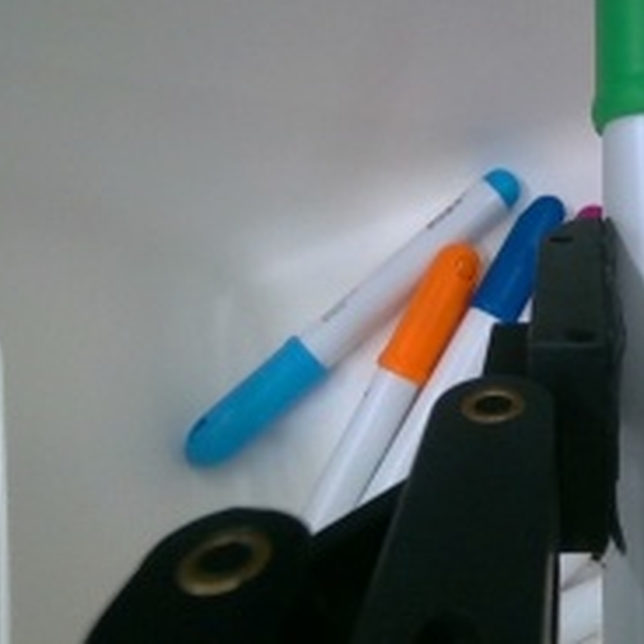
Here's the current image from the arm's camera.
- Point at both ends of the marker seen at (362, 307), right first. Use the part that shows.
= (510, 174) and (192, 461)
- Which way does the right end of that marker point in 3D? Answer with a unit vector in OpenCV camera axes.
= [0.73, -0.68, -0.04]
